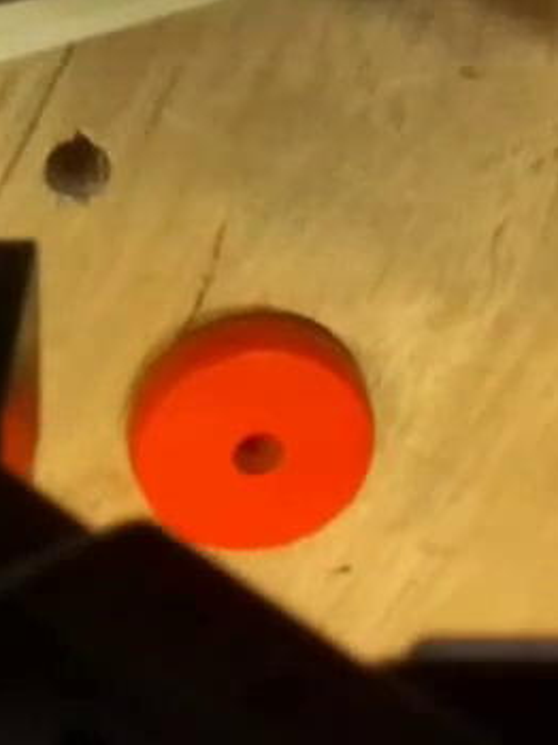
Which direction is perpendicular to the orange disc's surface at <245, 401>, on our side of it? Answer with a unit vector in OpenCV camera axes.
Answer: (0.10, 0.53, -0.84)
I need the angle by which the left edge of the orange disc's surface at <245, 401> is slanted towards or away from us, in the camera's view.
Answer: towards by 5 deg
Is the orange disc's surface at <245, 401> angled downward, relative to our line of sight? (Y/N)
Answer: Y
